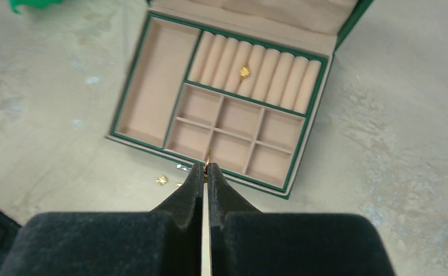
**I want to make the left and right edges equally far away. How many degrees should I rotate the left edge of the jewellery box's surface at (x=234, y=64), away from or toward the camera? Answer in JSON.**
{"turn": "toward", "degrees": 4}

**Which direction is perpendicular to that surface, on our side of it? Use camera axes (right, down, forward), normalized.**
x=-0.11, y=0.05, z=-0.99

